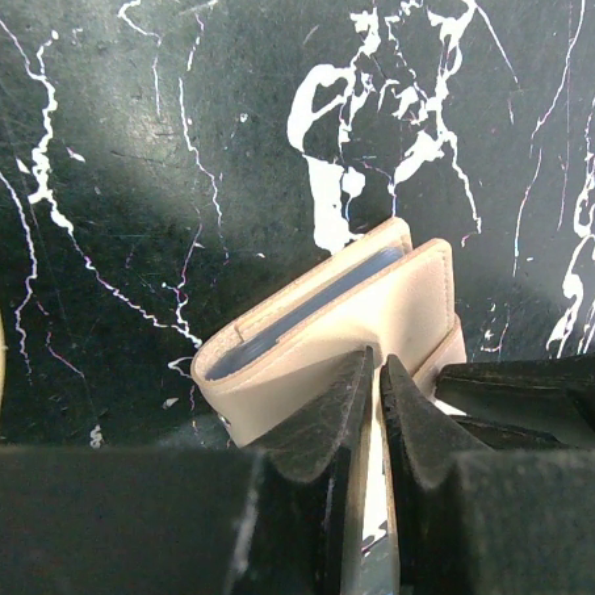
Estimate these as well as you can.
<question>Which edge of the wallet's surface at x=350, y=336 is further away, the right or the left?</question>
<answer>the right edge</answer>
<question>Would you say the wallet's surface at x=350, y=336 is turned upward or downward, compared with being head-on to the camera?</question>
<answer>downward</answer>
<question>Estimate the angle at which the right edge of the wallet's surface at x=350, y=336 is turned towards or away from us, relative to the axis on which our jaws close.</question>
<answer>40 degrees away from us</answer>
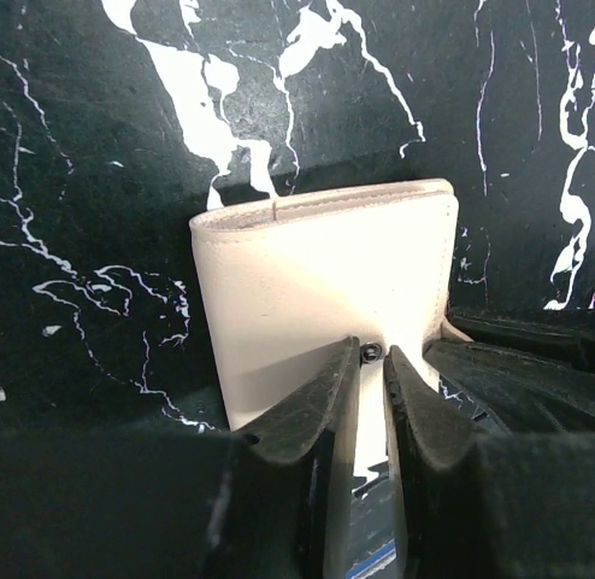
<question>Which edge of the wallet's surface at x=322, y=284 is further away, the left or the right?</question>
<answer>the right edge</answer>
